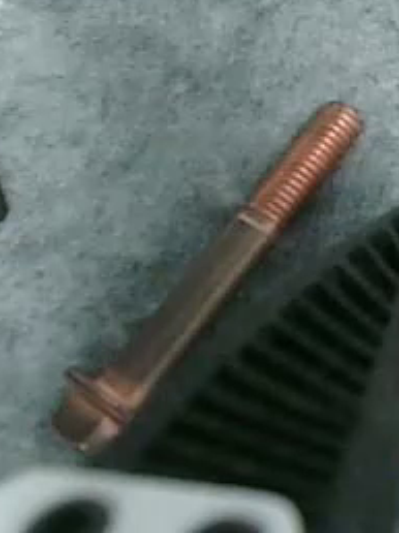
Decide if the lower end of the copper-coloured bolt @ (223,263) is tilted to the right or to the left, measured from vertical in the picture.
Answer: Left.
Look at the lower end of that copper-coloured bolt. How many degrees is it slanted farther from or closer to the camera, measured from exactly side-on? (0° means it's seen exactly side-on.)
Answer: 3° closer.
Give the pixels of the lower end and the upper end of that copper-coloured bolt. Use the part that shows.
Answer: (75,445) and (350,107)
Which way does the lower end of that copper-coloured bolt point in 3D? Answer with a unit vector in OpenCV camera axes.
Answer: (-0.62, 0.79, -0.03)
